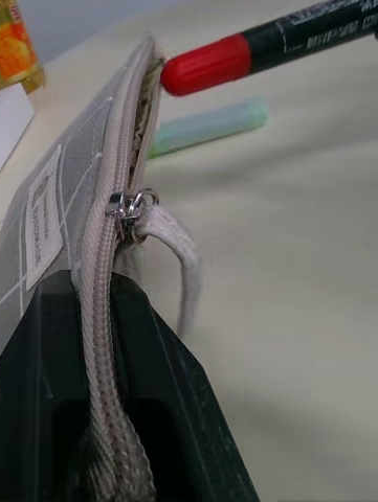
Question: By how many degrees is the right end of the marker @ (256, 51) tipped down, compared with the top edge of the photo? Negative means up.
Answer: -18

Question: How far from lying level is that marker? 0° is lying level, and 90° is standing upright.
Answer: 7 deg

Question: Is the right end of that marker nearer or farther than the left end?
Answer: farther

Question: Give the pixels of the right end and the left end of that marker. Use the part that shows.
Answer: (377, 11) and (162, 82)

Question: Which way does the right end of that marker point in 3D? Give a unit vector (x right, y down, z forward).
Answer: x=0.90, y=-0.31, z=0.30

